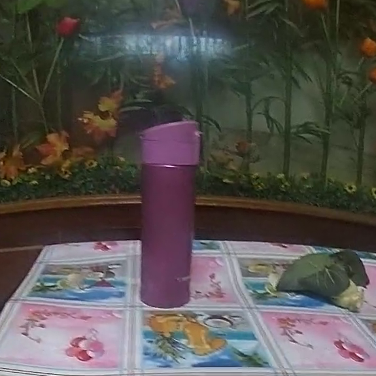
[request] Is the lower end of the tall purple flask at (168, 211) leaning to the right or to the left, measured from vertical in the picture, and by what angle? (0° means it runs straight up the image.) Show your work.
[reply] Ends: lower (164, 308); upper (172, 115)
Result: 2° left.
